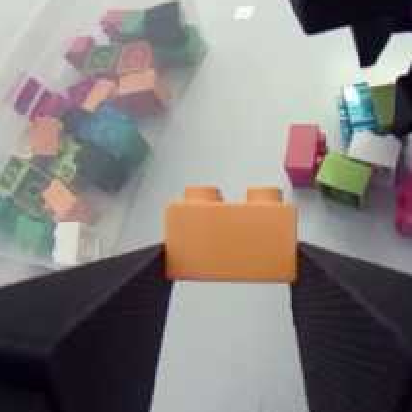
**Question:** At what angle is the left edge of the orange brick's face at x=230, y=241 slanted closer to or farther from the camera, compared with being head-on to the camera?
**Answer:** 2 degrees farther from the camera

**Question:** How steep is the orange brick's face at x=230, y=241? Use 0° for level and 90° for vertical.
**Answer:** 23 degrees

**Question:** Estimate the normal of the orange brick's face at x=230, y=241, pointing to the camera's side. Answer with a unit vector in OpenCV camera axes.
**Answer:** (-0.08, -0.07, -0.99)

